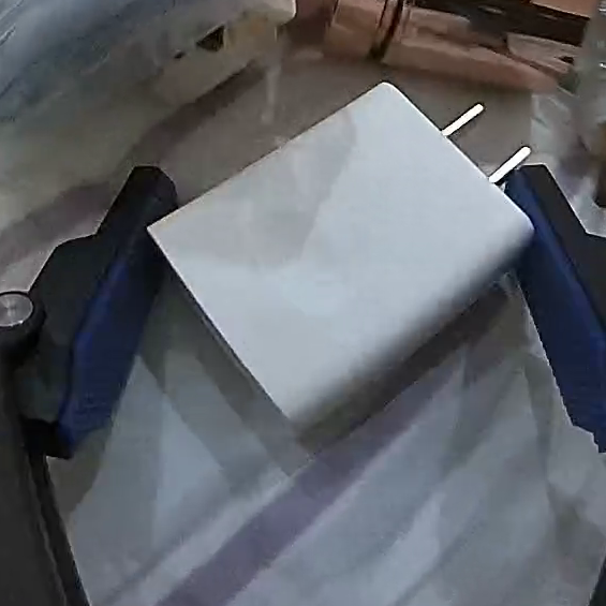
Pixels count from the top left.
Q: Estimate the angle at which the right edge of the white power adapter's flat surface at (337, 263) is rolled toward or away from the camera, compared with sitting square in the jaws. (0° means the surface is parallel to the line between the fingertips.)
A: 1 degree away
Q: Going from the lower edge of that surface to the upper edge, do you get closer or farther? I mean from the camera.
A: farther
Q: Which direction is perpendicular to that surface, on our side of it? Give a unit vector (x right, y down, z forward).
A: [0.00, -0.13, -0.99]
